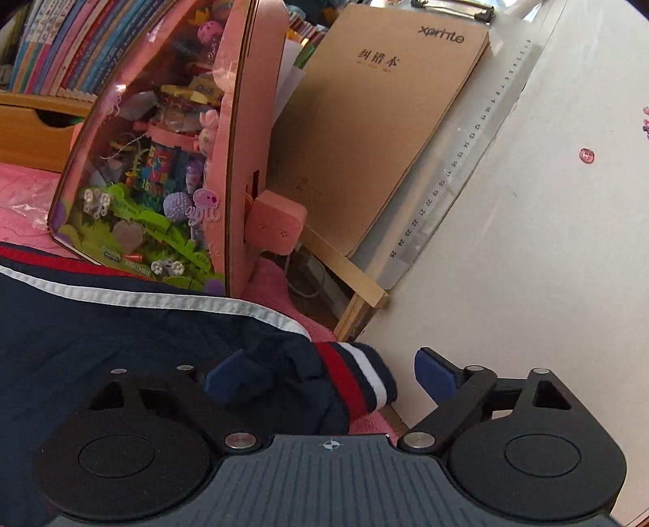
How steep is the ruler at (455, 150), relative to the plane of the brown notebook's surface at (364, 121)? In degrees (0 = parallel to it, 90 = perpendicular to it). 0°.
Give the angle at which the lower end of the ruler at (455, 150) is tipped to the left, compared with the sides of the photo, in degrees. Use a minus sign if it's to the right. 32
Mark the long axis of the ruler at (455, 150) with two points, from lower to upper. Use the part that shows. (370, 278) and (530, 25)
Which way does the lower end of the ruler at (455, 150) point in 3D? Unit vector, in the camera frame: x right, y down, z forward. (-0.51, 0.81, 0.28)
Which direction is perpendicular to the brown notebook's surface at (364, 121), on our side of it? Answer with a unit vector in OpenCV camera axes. (-0.54, -0.06, -0.84)
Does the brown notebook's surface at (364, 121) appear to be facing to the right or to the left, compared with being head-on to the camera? To the left.
